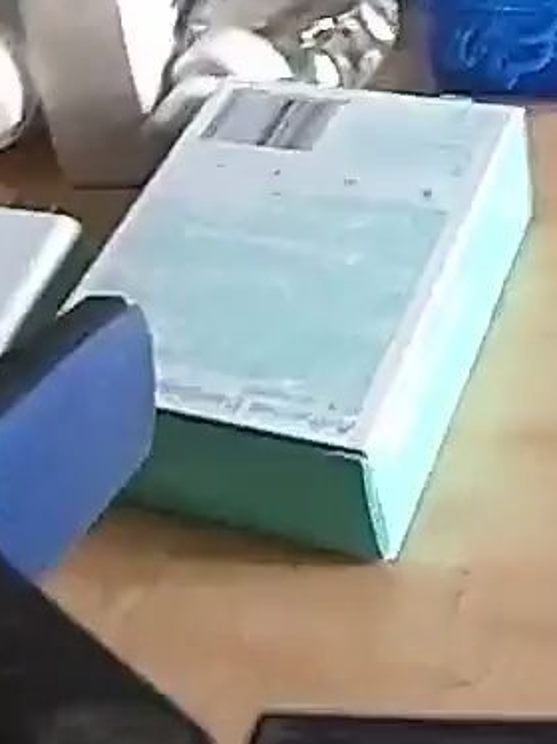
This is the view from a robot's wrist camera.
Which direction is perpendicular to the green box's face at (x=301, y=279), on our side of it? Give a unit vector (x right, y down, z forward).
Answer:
x=-0.16, y=-0.69, z=-0.71
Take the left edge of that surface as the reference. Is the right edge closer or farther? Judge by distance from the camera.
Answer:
Closer.
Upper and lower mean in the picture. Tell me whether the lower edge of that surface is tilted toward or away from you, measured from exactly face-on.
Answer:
Toward.
